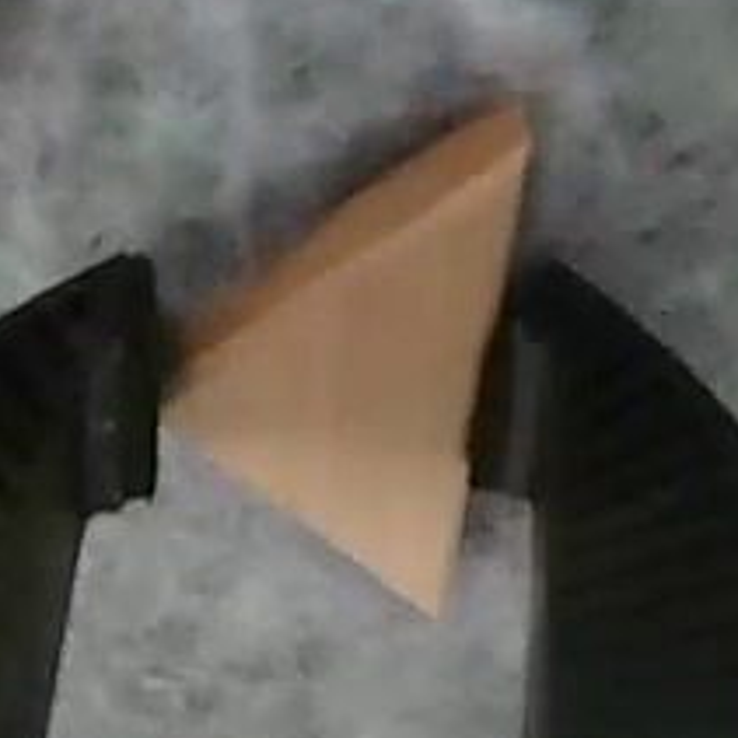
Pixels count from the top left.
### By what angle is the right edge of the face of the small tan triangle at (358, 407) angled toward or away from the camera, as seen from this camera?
Toward by 1 degree.

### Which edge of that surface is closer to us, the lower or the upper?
Upper.

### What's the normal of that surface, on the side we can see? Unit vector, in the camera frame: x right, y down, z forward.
x=-0.01, y=0.66, z=-0.75

